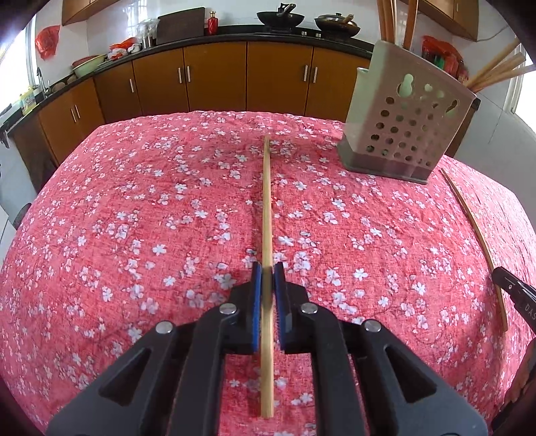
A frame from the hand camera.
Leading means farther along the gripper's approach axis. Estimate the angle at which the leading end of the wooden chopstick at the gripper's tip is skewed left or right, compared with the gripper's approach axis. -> 0 degrees
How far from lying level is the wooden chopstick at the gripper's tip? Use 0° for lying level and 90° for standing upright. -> 0 degrees
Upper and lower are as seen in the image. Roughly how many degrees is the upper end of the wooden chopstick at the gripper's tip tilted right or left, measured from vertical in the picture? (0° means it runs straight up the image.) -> 0 degrees
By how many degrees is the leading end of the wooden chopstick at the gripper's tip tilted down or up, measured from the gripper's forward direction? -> 36 degrees up
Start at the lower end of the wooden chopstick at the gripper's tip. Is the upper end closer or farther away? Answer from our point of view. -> farther away
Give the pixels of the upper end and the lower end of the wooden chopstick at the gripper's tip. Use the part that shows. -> 266,135 and 267,418
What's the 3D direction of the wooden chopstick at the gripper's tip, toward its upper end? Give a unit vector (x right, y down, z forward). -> x=0.00, y=-0.78, z=0.63
